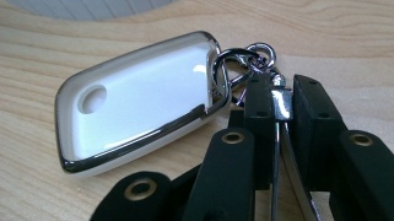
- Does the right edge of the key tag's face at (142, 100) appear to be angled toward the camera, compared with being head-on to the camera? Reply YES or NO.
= YES
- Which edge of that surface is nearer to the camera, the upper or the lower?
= Lower
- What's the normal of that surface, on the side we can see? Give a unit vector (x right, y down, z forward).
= (-0.18, -0.33, -0.93)
